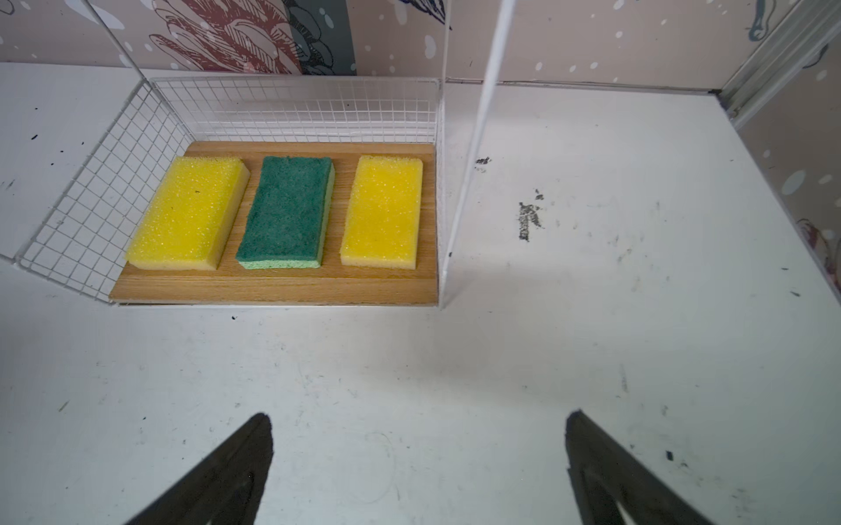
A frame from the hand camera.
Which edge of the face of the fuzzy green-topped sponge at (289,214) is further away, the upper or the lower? Upper.
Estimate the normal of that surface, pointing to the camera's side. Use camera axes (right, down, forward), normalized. x=0.00, y=-0.50, z=-0.87
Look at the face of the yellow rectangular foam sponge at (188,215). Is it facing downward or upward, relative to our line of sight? Up.
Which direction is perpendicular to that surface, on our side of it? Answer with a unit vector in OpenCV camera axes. x=0.00, y=-0.47, z=-0.88
